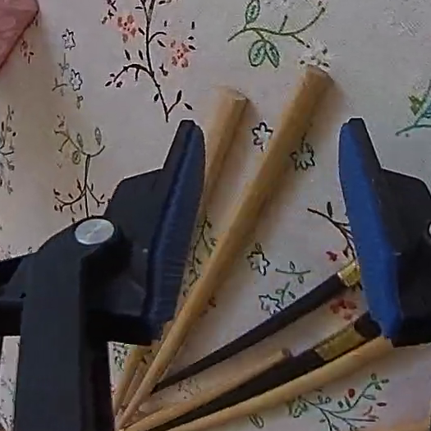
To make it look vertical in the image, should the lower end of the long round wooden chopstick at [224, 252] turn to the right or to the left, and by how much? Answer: Turn it 30 degrees right.
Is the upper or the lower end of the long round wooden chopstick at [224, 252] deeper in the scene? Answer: Lower.
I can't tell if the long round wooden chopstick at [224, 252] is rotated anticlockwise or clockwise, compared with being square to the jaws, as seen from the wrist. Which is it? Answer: Clockwise.
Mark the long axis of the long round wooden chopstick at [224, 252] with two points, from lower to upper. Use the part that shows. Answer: [121, 425] and [323, 69]
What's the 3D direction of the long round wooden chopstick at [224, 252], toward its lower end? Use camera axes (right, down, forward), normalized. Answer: (-0.36, 0.71, 0.60)
